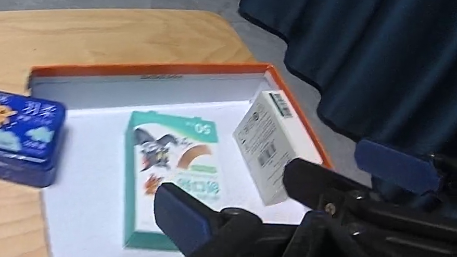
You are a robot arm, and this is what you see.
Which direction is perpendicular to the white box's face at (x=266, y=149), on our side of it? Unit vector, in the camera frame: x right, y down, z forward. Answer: x=-0.79, y=0.06, z=-0.61
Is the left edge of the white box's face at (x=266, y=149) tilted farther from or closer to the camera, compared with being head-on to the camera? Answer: Farther
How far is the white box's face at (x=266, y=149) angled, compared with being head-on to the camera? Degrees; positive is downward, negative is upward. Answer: 7
